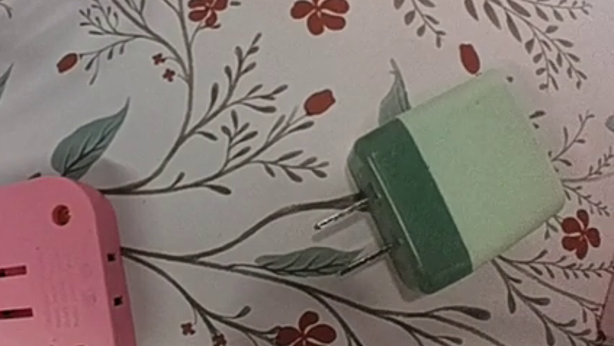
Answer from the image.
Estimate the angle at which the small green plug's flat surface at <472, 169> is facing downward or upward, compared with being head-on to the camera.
upward by 11°
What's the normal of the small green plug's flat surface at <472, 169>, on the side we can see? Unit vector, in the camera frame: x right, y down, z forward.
(0.06, -0.18, -0.98)
